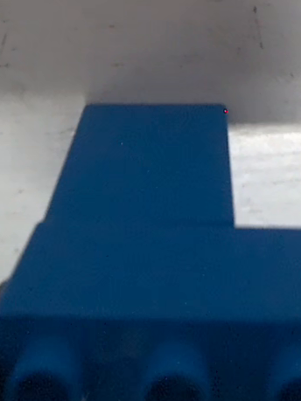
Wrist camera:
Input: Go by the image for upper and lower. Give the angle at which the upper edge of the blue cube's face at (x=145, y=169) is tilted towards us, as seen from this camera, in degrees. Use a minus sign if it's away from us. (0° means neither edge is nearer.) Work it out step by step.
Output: Normal (right, down, forward): x=-0.01, y=-0.82, z=-0.57
Result: -58
